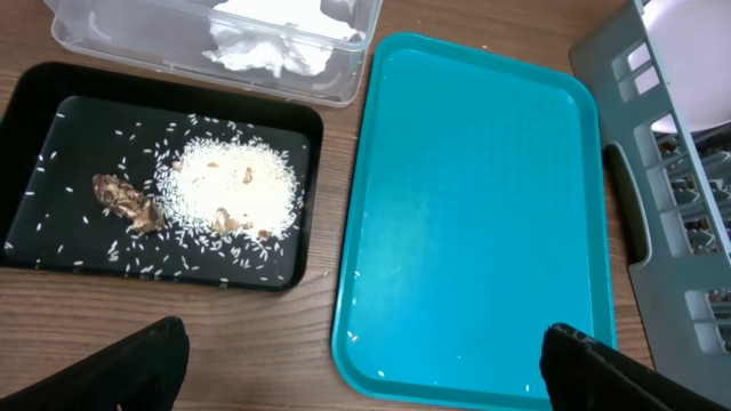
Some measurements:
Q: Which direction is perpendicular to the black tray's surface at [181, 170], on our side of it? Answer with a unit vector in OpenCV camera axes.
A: (0.20, -0.29, -0.94)
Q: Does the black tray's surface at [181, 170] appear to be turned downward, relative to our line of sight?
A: Nope
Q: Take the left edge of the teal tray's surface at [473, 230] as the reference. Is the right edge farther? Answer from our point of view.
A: Yep
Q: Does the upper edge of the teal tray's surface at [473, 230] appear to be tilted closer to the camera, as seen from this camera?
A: Nope
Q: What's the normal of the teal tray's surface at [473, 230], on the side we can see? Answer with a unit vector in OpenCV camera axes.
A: (0.20, -0.30, -0.93)
